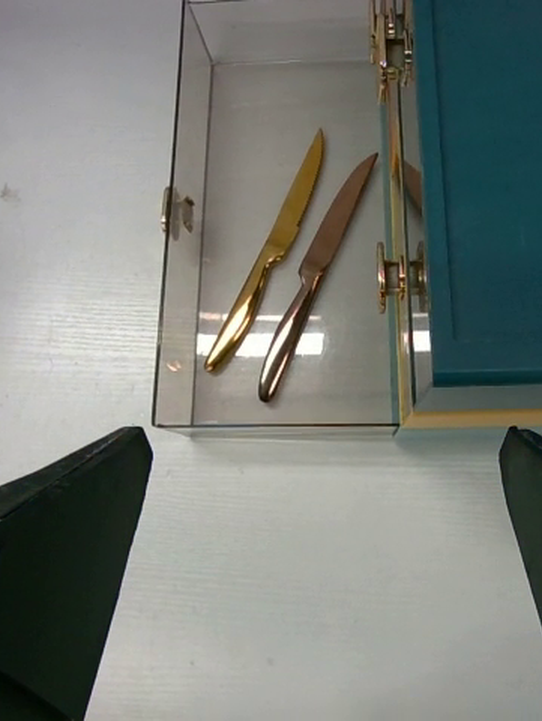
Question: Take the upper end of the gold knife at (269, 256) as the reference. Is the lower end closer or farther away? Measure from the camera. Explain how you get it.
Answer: Ends: lower (214, 373); upper (328, 134)
Axis, upper to lower (right, down, forward): [-0.41, 0.90, -0.13]
Result: closer

